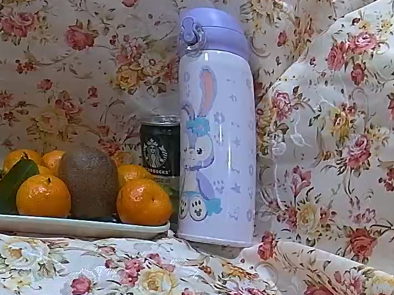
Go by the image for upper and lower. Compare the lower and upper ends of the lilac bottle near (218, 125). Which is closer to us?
Lower.
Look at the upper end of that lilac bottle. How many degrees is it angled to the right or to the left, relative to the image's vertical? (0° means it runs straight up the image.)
Left by 2°.
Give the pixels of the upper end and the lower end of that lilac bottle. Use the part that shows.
(207, 7) and (215, 244)
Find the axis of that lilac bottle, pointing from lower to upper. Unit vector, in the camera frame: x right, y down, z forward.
[0.04, -0.99, 0.16]
